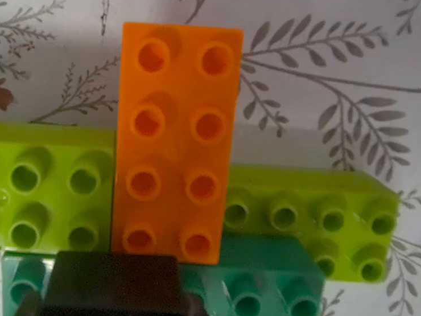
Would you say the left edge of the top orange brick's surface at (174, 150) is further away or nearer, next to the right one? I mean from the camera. Nearer
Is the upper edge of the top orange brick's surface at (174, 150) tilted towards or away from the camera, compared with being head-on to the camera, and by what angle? 16° towards
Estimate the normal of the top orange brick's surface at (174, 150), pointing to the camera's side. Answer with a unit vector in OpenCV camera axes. x=0.25, y=0.29, z=-0.92
